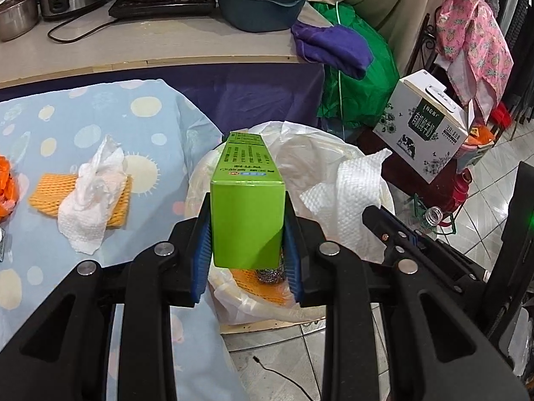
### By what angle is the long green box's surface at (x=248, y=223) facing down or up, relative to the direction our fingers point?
up by 14 degrees

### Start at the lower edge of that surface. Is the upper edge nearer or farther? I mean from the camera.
nearer

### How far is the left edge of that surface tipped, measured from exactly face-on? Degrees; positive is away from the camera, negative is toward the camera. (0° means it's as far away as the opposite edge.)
0

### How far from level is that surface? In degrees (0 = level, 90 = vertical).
47 degrees

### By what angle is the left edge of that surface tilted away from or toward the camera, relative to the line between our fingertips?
away from the camera by 2 degrees

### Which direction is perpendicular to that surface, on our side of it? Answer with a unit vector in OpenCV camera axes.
[0.06, 0.29, -0.96]

